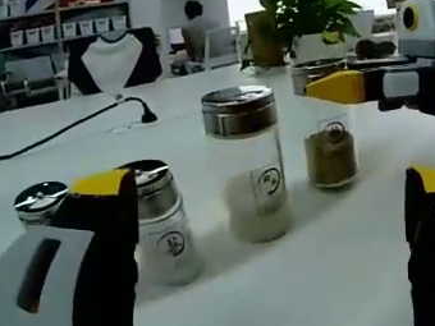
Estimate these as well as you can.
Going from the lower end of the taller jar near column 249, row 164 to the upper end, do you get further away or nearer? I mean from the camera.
Nearer
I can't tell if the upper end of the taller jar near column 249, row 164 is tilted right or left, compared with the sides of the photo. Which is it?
Left
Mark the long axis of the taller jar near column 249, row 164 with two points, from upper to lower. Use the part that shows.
column 236, row 86 and column 264, row 241
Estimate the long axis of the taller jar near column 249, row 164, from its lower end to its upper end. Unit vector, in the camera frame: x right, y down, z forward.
x=-0.18, y=-0.89, z=-0.42
